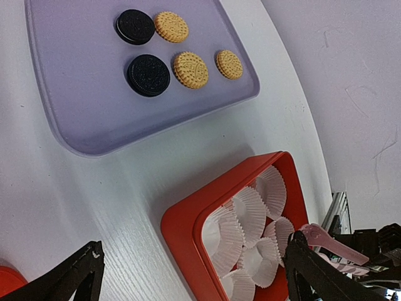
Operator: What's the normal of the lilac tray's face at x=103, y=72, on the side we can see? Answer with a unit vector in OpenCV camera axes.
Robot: x=0.63, y=-0.16, z=-0.76
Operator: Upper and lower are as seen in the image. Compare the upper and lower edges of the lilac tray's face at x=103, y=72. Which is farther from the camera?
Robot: The upper edge
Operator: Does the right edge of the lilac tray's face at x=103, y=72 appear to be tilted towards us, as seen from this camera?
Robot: No
